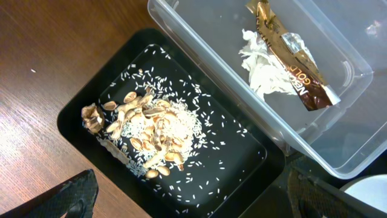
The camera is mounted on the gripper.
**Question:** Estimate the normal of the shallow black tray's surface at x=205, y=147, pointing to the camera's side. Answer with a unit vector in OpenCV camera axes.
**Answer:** (0.05, 0.01, -1.00)

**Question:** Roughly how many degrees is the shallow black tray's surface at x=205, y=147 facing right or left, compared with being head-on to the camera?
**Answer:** right by 6°

